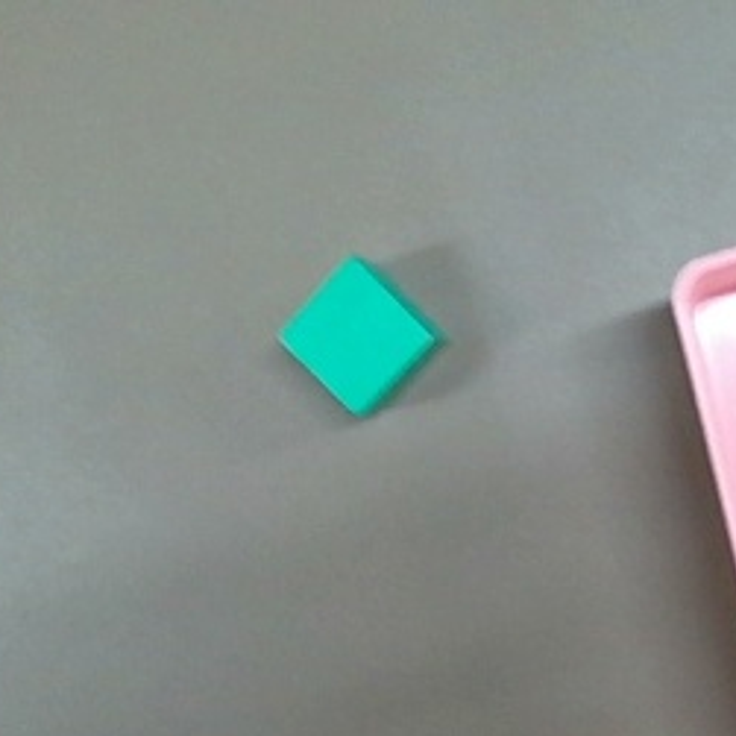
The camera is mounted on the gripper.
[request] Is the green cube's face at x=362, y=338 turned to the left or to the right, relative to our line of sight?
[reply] left
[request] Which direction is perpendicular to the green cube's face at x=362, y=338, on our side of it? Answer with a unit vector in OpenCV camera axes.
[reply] (-0.21, 0.05, -0.98)
